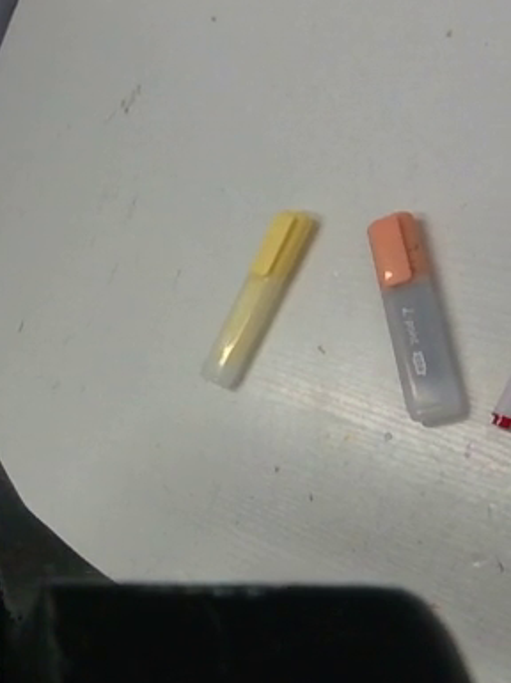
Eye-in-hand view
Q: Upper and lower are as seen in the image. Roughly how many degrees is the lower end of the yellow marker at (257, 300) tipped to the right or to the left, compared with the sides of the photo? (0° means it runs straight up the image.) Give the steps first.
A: Ends: lower (217, 383); upper (300, 212)
Result: To the left by 26°.
